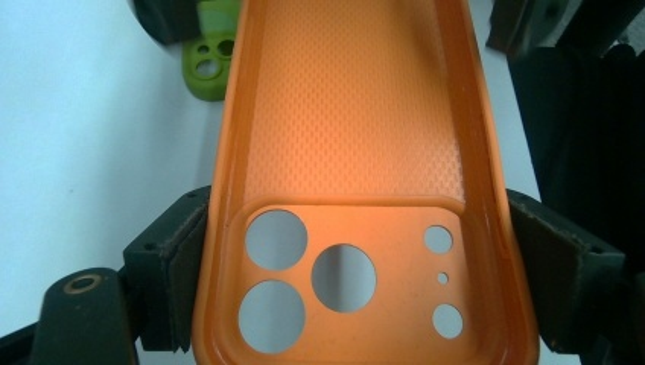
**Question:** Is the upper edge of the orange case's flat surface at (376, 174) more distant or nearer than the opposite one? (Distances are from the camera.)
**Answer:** More distant

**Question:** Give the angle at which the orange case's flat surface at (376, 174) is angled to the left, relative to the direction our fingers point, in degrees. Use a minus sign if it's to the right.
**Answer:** 0

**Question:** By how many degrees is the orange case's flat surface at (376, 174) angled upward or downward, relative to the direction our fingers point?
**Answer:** Up by 44 degrees

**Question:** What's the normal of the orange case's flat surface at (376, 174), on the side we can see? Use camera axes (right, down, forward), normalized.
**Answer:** (0.01, -0.43, -0.90)

